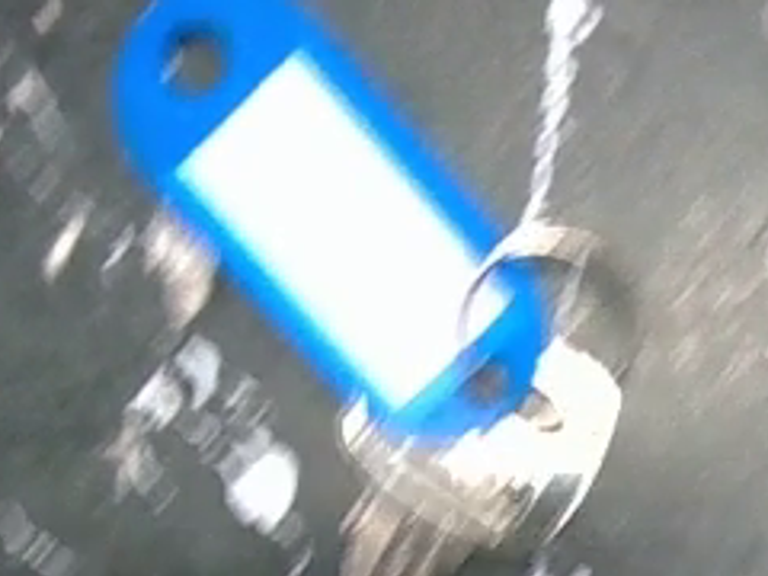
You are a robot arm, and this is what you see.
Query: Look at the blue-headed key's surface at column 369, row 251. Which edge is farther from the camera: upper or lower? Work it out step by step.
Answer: Normal (right, down, forward): (-0.12, -0.15, -0.98)
Result: the upper edge
